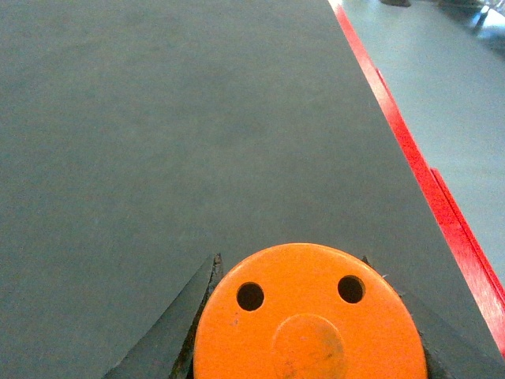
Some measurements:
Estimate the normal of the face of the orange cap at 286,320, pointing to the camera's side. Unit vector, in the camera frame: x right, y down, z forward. x=-0.06, y=-0.43, z=-0.90
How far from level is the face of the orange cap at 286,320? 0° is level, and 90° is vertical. 20°
